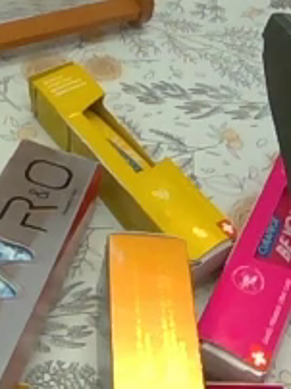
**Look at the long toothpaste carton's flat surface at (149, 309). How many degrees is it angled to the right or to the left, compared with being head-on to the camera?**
7° to the right.

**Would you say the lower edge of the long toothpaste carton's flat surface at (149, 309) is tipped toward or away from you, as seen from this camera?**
Toward me.

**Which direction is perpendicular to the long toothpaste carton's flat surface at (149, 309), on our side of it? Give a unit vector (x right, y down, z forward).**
(0.10, -0.64, -0.76)

